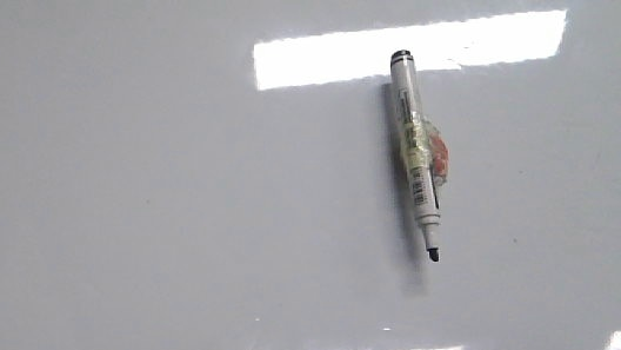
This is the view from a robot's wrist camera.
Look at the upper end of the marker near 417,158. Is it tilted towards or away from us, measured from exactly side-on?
away from us
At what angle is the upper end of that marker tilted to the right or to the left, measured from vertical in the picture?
10 degrees to the left
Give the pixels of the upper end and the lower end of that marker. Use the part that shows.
397,51 and 436,261
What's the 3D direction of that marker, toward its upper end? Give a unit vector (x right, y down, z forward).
(-0.13, -0.91, 0.40)
